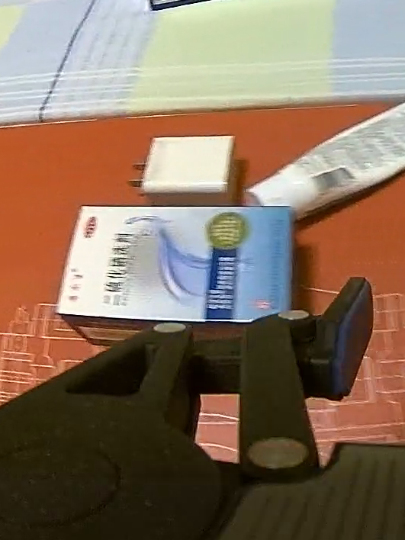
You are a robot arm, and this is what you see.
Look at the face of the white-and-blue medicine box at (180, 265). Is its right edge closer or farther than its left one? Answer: Closer.
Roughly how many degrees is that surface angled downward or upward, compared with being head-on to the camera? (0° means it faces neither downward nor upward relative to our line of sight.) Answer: 29° up.
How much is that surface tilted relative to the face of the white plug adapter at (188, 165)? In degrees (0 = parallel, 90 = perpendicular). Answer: 0°.
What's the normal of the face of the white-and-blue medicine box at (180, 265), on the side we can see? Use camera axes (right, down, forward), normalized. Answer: (-0.24, -0.46, -0.86)
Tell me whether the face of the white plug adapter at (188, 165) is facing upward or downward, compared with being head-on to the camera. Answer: Up.
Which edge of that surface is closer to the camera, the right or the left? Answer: Right.
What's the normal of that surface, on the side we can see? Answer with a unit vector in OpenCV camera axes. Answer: (-0.25, -0.45, -0.86)
